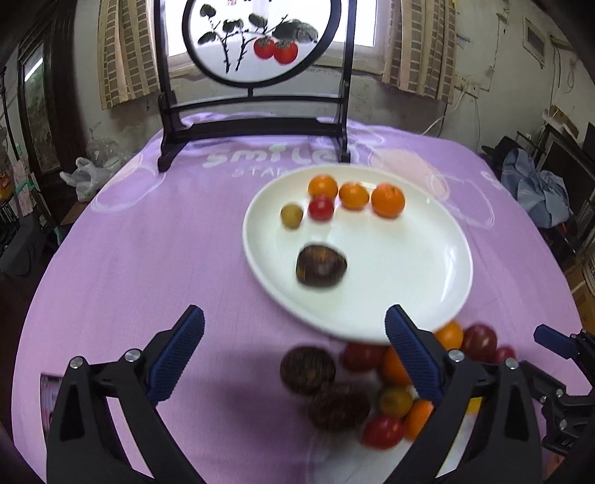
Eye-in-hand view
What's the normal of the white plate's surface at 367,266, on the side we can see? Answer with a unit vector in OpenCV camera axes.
(0.04, -0.69, -0.72)
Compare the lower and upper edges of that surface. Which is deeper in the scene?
upper
